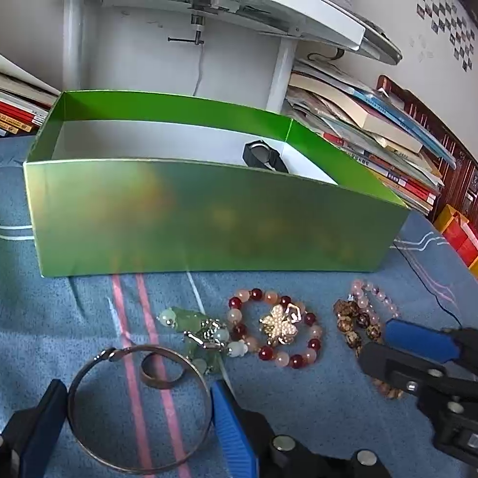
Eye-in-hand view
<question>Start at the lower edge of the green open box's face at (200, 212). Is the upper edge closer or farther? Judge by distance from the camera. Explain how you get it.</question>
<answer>Normal (right, down, forward): (0.36, 0.63, -0.69)
Result: Closer.</answer>
